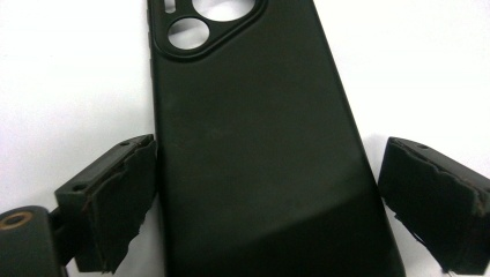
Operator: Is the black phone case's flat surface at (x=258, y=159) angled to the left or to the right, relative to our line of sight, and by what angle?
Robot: 4° right
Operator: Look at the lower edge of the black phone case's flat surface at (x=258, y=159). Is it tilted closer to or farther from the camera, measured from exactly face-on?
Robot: closer
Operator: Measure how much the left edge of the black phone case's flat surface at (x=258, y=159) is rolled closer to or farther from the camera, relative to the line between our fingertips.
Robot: 1° closer
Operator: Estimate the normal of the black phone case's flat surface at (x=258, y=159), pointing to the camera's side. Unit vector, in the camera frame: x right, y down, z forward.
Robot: [0.01, -0.31, -0.95]
